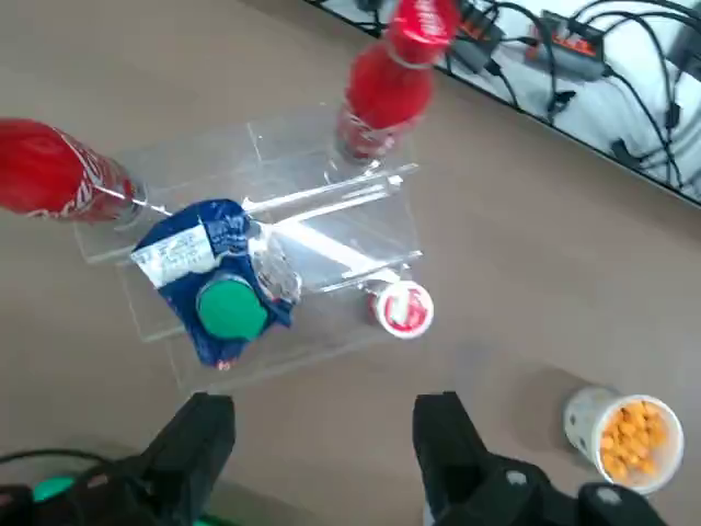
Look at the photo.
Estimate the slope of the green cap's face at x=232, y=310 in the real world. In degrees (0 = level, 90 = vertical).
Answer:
13 degrees
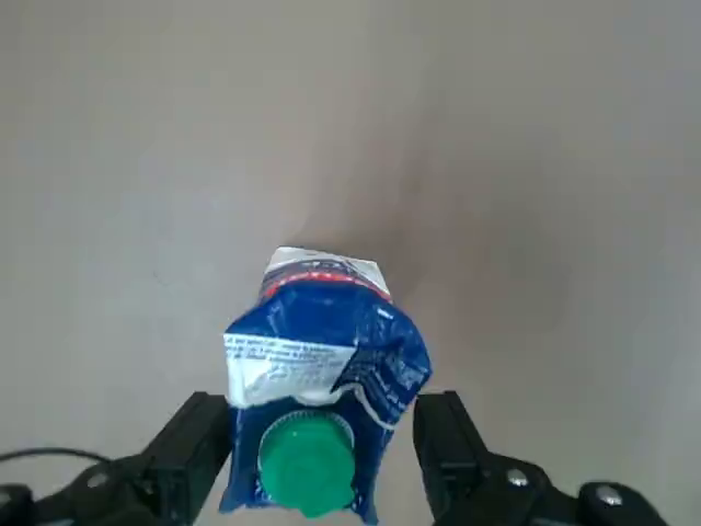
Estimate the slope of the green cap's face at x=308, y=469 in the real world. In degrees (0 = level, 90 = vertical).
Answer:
2 degrees
